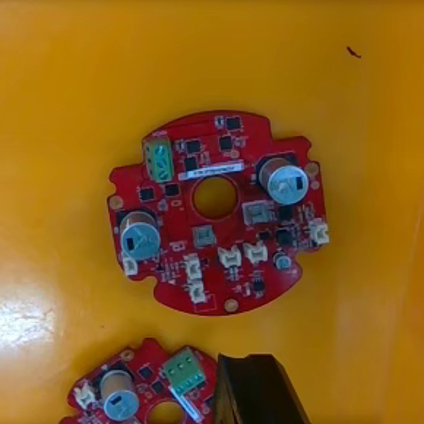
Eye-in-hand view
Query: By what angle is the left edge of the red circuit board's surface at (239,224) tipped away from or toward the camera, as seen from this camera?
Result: 13 degrees toward
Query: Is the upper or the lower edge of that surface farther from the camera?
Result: lower
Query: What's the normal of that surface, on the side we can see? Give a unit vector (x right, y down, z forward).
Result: (0.17, 0.31, -0.94)
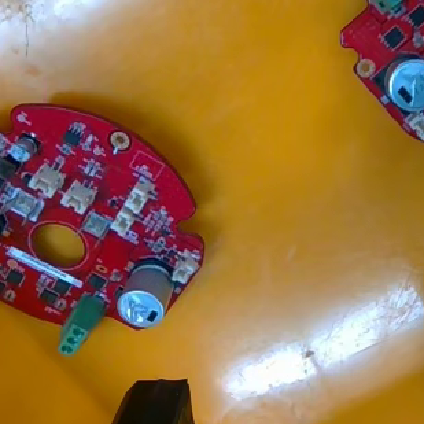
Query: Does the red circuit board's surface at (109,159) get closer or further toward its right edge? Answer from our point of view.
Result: closer
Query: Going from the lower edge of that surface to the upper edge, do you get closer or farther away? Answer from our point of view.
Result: closer
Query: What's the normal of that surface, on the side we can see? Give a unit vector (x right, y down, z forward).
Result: (-0.17, 0.53, -0.83)
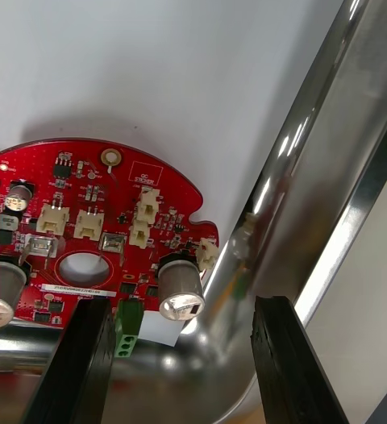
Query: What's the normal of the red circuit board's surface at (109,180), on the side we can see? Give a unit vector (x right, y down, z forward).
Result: (0.13, 0.63, -0.76)
